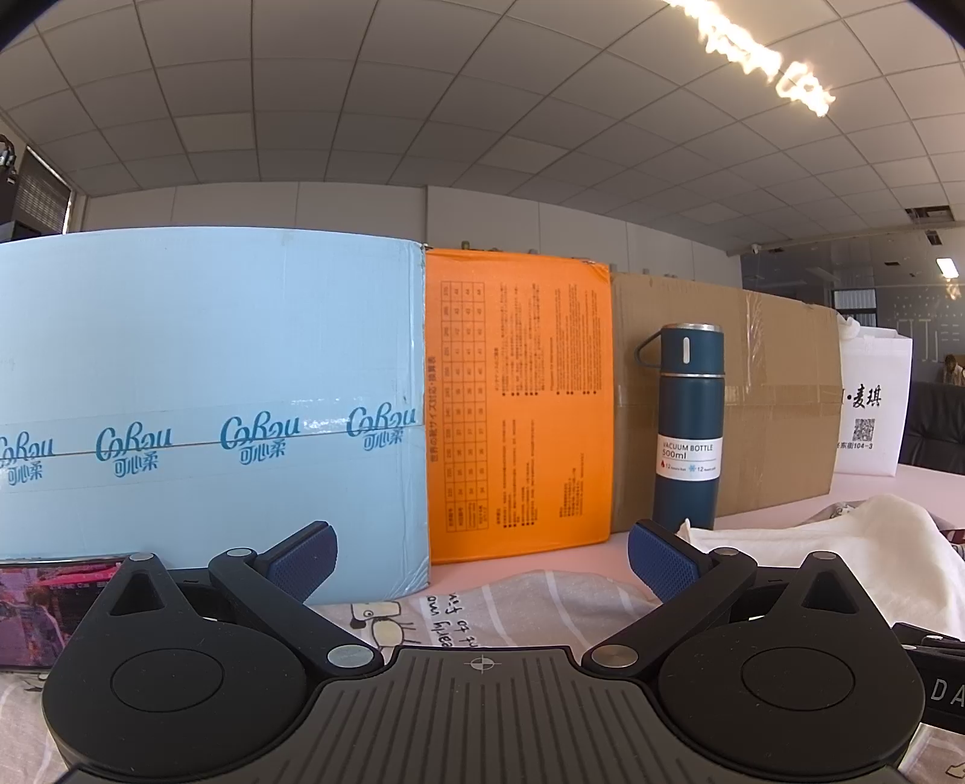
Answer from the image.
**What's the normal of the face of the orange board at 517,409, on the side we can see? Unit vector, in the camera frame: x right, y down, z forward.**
(0.24, 0.03, -0.97)

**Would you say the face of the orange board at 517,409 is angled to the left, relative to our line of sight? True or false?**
false

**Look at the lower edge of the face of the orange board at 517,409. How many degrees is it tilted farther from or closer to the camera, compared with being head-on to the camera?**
4 degrees farther

